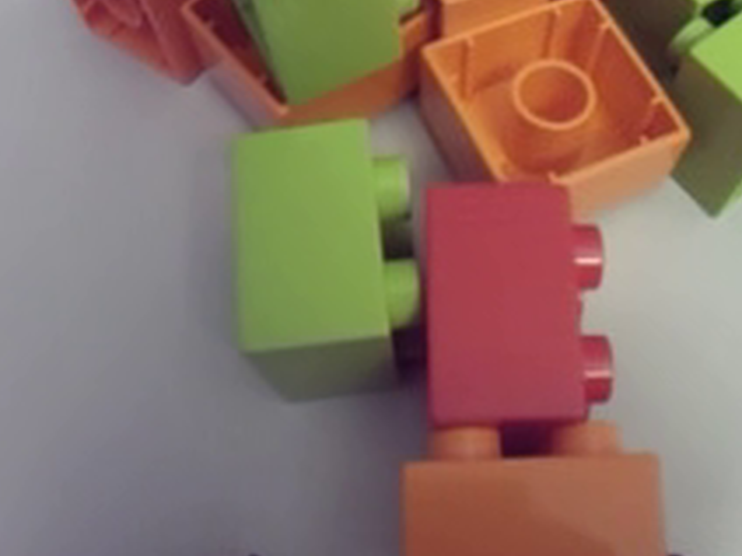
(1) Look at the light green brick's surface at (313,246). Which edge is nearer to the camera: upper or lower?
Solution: Lower.
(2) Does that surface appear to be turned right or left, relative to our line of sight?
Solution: Left.
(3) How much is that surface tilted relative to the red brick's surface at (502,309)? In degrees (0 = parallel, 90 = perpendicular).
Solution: 0°.
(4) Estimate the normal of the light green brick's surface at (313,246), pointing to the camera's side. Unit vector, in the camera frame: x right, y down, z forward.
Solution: x=-0.10, y=-0.34, z=-0.93
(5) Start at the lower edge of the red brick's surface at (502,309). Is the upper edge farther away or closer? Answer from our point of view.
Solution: Farther away.
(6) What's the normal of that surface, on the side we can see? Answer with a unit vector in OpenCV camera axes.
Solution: x=-0.10, y=-0.34, z=-0.94
